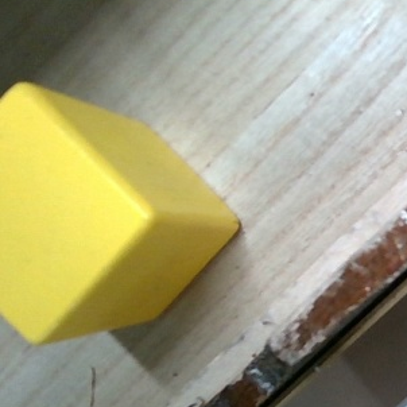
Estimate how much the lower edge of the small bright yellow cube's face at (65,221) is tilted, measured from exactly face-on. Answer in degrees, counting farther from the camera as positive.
-2
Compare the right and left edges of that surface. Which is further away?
Left
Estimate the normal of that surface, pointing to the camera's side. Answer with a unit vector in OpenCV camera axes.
(-0.46, -0.07, -0.89)
